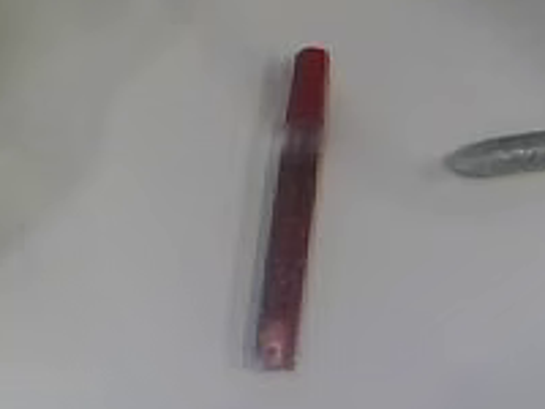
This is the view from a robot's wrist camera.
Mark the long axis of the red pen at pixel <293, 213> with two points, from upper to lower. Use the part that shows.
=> <313, 47> and <273, 370>
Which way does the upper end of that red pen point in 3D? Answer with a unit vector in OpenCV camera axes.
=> [0.08, -0.85, 0.52]
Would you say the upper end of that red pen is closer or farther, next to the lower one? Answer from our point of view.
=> farther
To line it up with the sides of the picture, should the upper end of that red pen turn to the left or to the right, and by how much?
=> turn it 7 degrees left
